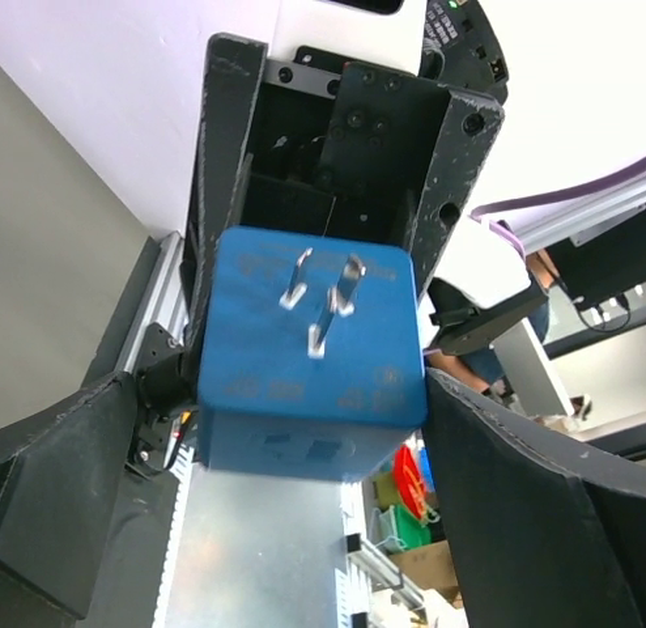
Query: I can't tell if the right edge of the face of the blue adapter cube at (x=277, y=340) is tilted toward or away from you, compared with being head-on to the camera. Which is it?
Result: away
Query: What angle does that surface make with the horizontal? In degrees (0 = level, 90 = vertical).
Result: 51°
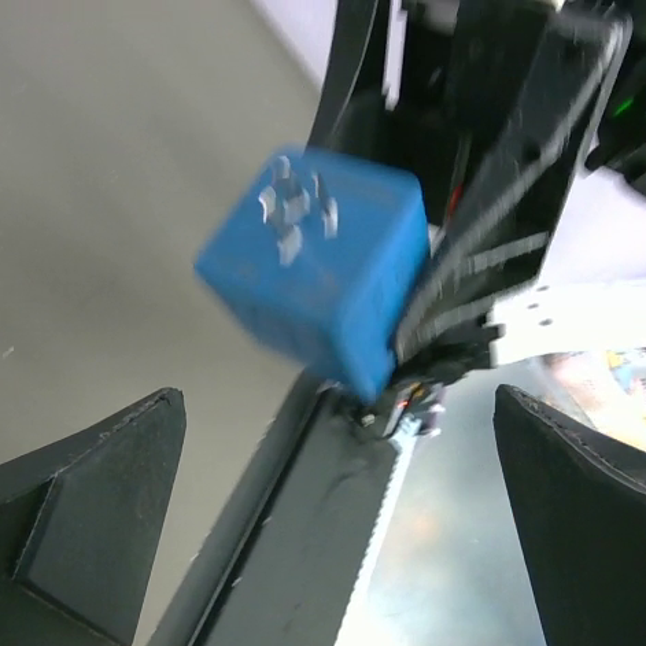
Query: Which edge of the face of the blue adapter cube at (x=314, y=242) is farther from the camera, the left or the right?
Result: left
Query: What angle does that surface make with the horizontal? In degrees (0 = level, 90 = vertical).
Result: 58°
